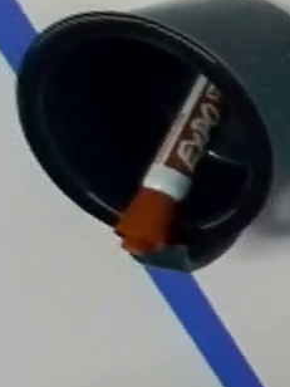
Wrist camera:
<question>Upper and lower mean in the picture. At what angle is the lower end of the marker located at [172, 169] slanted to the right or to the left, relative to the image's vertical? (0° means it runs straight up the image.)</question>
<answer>Left by 25°.</answer>
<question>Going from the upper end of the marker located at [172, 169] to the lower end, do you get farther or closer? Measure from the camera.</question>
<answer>Closer.</answer>
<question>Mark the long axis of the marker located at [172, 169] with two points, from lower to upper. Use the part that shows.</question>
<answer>[129, 258] and [213, 82]</answer>
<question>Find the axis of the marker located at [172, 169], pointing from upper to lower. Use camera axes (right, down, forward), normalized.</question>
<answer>[-0.38, 0.89, -0.26]</answer>
